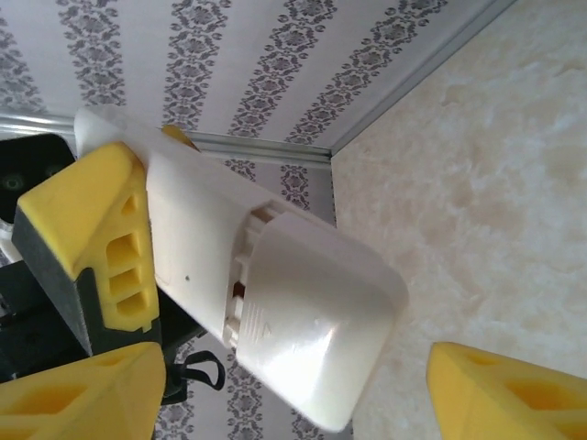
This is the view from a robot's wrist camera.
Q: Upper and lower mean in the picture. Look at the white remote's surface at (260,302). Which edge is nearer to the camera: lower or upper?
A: upper
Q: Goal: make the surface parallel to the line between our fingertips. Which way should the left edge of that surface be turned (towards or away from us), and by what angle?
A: turn it towards us by 36 deg
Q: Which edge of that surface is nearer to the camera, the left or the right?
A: right
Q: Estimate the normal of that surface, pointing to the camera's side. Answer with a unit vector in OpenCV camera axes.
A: [-0.58, 0.30, -0.76]
